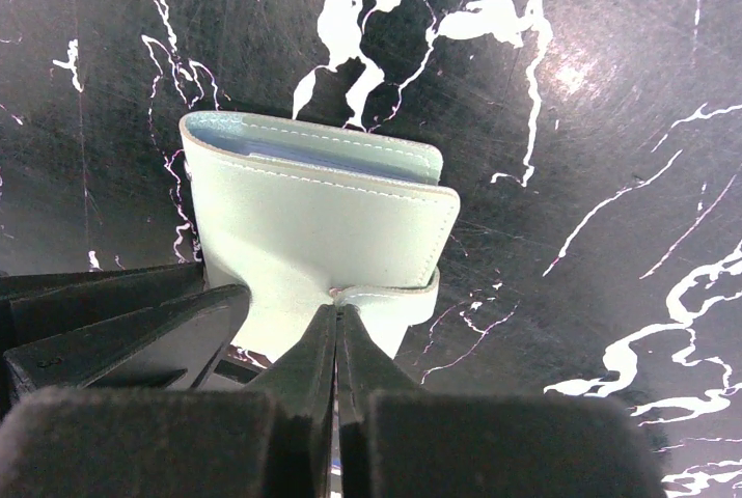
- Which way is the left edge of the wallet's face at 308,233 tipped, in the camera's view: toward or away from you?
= away from me
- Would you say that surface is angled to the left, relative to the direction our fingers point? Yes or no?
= yes
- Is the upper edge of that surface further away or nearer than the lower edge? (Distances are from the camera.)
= nearer
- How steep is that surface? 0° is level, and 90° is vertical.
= 1°
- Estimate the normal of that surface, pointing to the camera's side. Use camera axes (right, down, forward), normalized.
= [-0.15, 0.70, -0.70]
